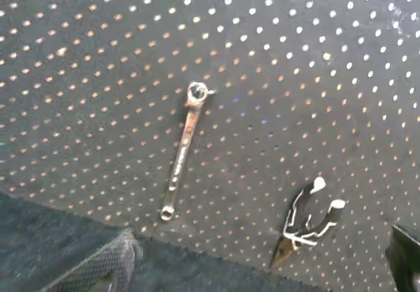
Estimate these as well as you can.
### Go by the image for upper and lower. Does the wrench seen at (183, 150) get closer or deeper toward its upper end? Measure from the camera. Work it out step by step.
Ends: upper (201, 82); lower (164, 221)
Axis, lower to upper (right, down, forward): x=0.26, y=-0.82, z=-0.51
Result: closer

